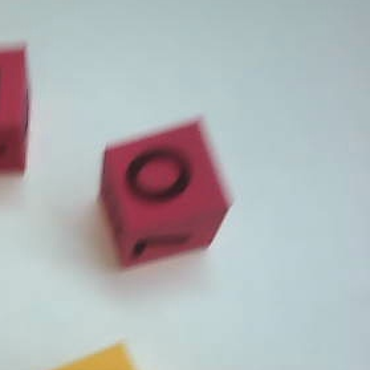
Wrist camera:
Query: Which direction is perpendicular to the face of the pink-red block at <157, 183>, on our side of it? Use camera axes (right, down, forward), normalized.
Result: [0.10, -0.46, -0.88]
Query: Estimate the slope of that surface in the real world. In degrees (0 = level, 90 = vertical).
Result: 2°
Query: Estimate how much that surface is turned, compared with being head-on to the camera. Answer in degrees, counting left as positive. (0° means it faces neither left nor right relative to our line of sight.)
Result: -4
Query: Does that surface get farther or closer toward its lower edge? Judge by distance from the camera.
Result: Closer
